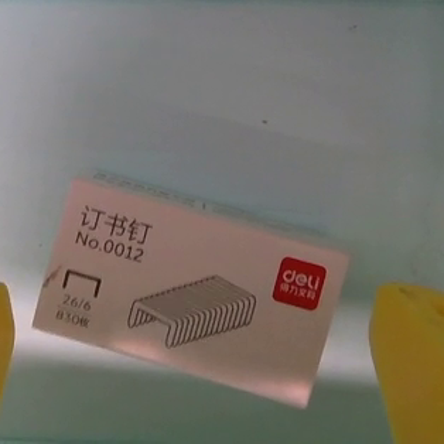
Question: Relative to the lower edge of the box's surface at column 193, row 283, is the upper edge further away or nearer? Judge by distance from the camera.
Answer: Nearer

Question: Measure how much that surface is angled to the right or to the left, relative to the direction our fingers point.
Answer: Left by 3°

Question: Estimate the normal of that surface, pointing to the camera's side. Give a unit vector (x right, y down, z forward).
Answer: (0.01, 0.22, -0.98)

